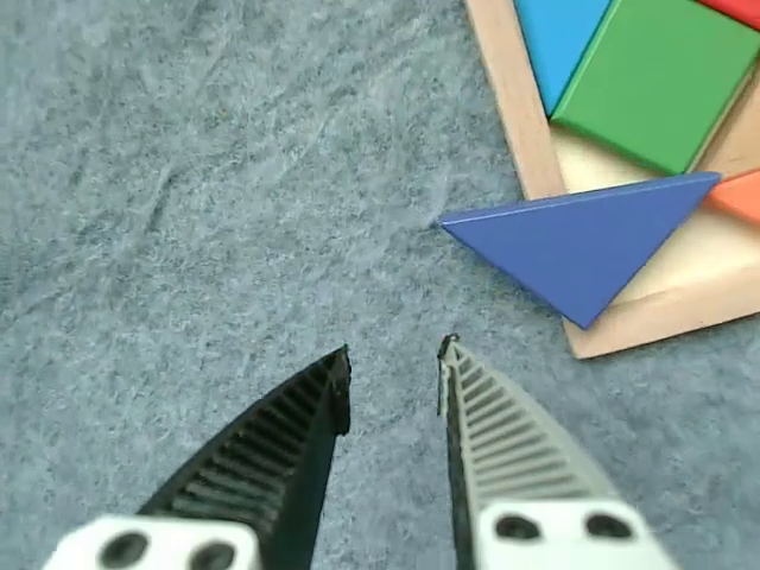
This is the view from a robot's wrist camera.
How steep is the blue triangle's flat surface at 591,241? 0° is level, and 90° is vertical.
3°

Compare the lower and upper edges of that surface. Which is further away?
lower

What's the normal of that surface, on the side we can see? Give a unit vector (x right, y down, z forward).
(-0.16, 0.30, -0.94)

